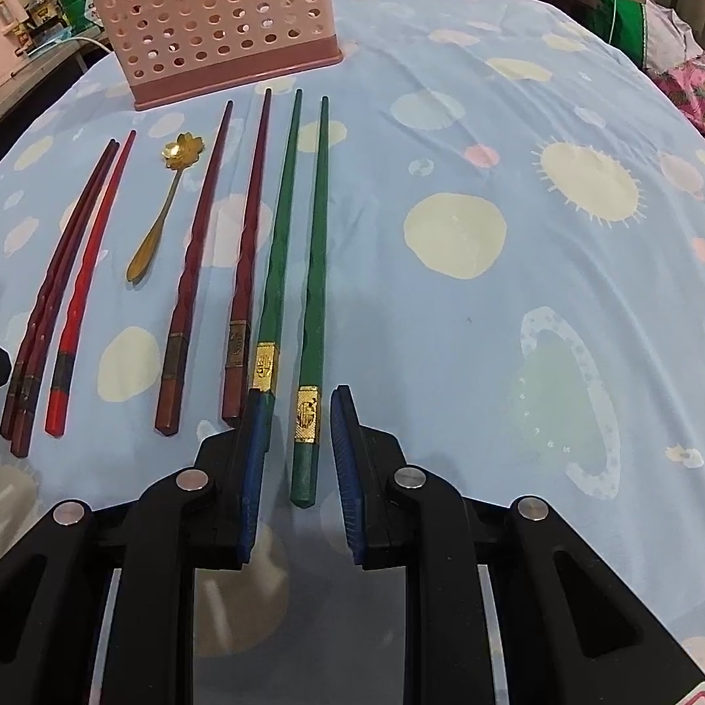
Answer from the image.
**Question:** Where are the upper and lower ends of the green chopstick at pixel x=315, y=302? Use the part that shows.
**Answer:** x=325, y=96 and x=302, y=507

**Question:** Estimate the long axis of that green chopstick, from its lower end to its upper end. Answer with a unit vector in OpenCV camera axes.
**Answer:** x=0.00, y=-0.88, z=0.47

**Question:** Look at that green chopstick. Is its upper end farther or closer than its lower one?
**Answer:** farther

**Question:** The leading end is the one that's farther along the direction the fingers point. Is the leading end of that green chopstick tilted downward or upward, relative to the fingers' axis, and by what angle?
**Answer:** up by 40°

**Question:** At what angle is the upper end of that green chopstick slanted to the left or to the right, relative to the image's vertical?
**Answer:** right by 3°

